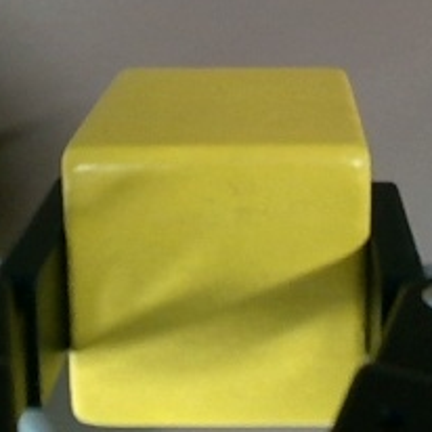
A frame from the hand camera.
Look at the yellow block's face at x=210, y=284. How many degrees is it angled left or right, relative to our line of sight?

Left by 5°.

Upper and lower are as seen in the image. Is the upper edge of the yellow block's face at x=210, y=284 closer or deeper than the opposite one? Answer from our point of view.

Closer.

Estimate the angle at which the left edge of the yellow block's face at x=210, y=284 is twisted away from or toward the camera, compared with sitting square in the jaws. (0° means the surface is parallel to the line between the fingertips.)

0°.

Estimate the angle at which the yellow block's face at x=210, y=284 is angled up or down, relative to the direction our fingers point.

Up by 3°.

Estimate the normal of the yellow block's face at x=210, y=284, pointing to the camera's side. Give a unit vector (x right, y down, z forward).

(-0.07, 0.39, -0.92)

